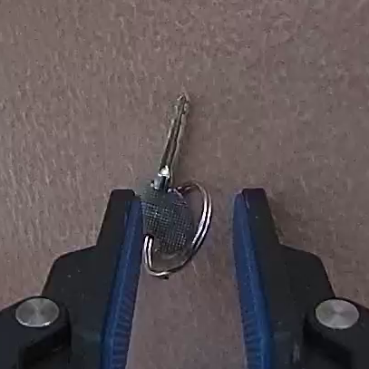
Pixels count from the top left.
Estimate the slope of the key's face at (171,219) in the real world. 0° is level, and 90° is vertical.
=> 10 deg
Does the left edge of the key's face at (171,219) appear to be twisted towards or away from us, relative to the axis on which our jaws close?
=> away
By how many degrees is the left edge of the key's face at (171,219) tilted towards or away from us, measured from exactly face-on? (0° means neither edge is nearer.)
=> 22 deg away
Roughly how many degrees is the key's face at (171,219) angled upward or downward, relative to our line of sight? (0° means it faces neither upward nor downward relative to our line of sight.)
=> 6 deg down
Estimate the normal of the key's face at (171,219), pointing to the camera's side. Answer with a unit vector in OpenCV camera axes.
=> (-0.36, 0.03, -0.93)
